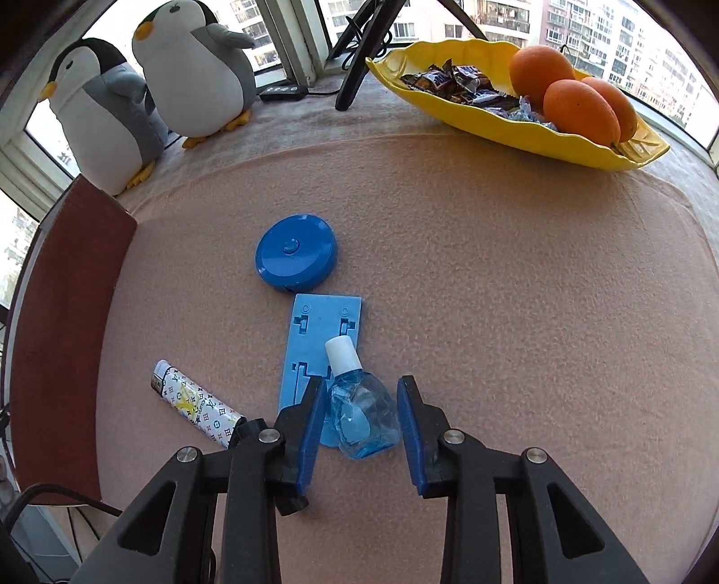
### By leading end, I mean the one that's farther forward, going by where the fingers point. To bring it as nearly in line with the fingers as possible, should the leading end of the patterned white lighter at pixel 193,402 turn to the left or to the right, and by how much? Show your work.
Ends: left 154,367; right 235,435
Axis, right to left (right, down, forward): [-0.90, -0.30, 0.31]
Fingers: [0.00, -0.19, 0.98]
Result: Turn it 68° right

